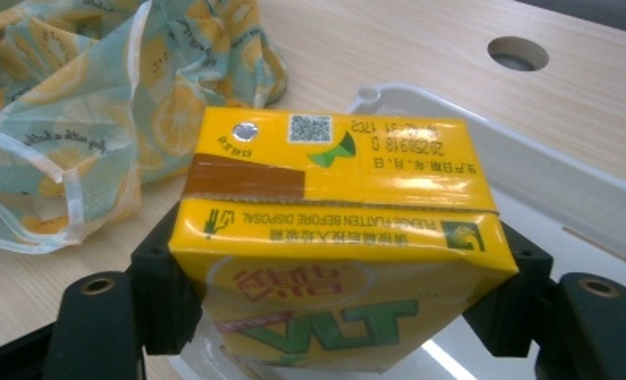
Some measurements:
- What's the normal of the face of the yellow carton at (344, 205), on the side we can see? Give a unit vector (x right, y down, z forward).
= [0.07, -0.53, -0.85]
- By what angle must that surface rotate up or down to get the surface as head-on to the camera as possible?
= turn it down by 30 deg
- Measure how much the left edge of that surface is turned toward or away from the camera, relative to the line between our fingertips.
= 0 deg
